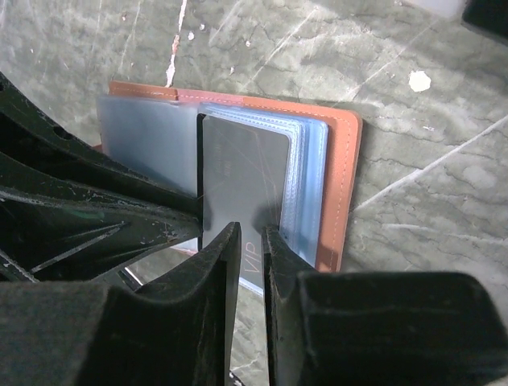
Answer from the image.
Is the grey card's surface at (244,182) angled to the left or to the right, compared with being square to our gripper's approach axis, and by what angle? 38° left.
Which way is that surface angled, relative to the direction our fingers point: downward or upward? Up.
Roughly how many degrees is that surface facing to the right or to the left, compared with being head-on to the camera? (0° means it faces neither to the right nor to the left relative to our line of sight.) 39° left.
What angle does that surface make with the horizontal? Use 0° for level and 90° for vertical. 1°.
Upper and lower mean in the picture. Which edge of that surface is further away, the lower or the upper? Lower.
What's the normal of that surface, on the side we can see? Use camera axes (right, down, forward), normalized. x=-0.58, y=0.29, z=-0.76
